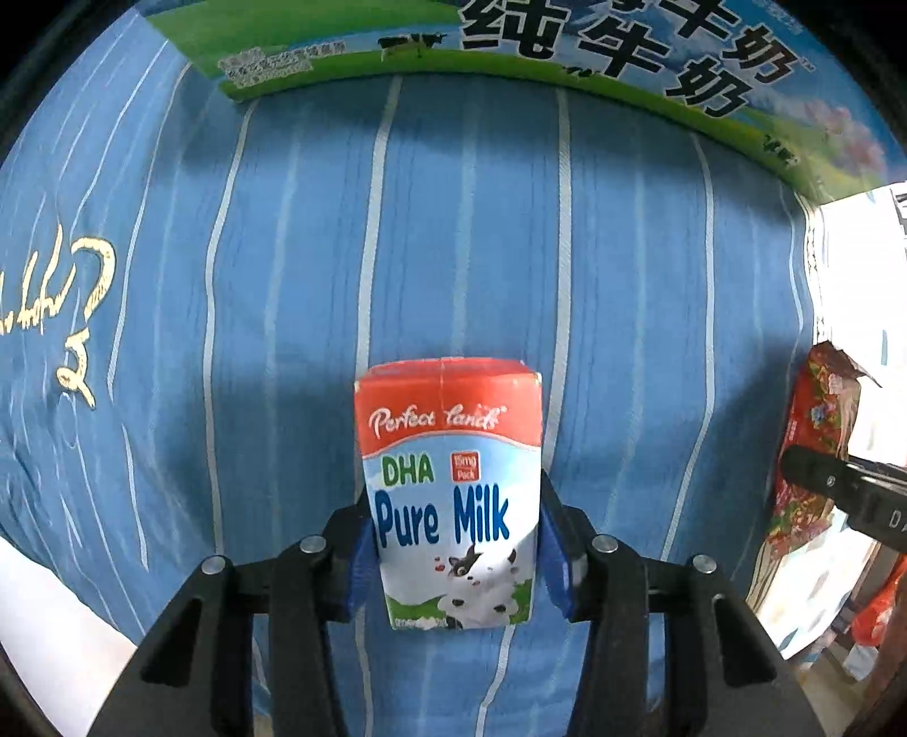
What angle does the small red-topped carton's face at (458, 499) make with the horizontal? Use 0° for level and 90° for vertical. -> 3 degrees
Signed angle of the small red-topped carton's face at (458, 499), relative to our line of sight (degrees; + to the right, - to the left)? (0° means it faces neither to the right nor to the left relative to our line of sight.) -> 2
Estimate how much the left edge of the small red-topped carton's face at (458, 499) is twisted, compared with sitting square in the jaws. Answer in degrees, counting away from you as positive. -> 0
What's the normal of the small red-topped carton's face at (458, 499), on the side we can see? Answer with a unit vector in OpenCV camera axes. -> [0.01, 0.00, -1.00]
